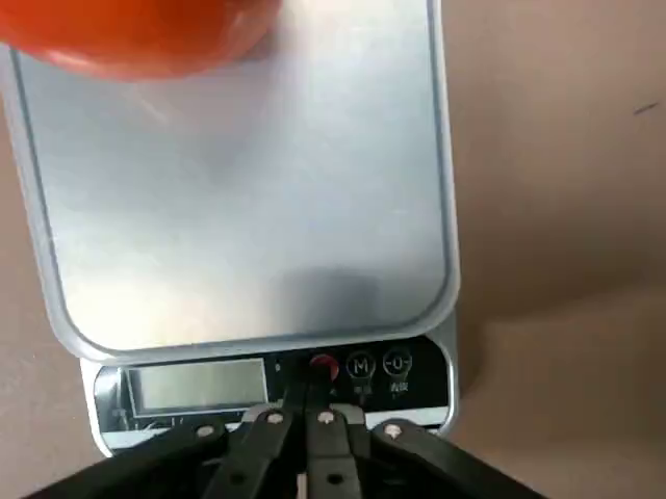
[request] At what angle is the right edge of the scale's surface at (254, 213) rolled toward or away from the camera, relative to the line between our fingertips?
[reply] Away from the camera by 2°.
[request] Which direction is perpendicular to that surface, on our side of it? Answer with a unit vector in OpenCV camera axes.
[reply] [0.01, 0.09, -1.00]
